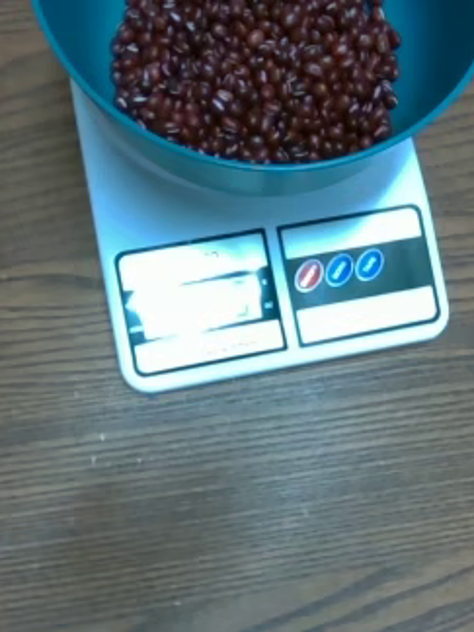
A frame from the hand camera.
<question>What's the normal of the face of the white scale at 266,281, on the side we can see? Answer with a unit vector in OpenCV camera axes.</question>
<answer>x=0.06, y=-0.12, z=-0.99</answer>
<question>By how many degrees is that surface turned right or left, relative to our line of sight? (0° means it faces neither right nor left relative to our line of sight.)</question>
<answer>6 deg right</answer>
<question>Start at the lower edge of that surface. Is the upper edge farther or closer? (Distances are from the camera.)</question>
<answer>Farther</answer>
